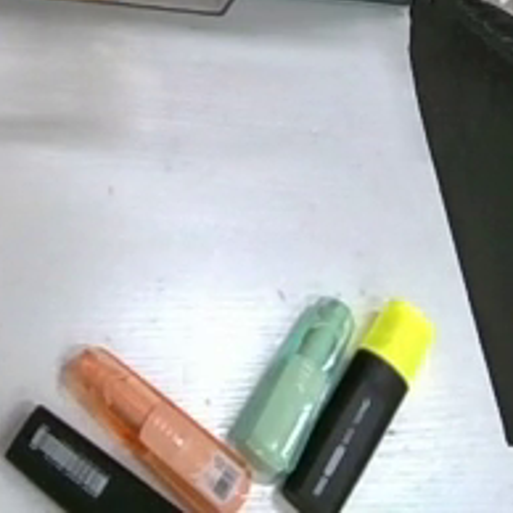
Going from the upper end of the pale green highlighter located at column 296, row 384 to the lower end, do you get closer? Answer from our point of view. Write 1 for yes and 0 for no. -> 1
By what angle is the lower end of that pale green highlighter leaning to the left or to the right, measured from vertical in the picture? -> 27° left
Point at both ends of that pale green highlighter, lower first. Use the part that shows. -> column 251, row 471 and column 339, row 301
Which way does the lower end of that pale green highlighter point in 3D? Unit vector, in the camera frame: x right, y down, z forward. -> x=-0.46, y=0.71, z=-0.53
